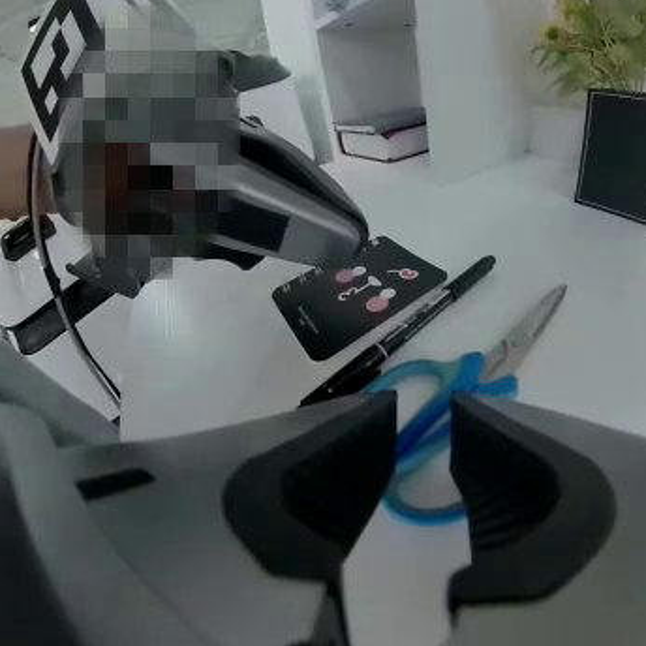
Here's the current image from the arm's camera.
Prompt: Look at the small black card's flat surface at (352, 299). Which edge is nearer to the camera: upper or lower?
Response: the lower edge

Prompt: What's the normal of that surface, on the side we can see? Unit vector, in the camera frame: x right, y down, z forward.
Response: x=-0.32, y=-0.65, z=-0.69

